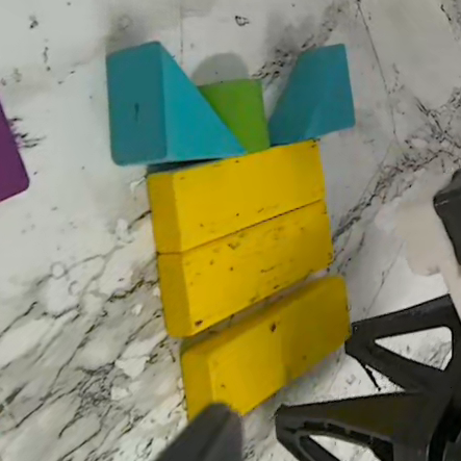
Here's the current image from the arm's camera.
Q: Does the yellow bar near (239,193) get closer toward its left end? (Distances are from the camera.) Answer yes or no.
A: Yes
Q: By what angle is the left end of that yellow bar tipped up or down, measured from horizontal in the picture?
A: Down by 18 degrees
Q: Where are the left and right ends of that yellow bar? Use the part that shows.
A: (150,223) and (322,166)
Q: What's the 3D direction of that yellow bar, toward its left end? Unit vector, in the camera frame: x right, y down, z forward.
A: (-0.70, 0.24, -0.68)
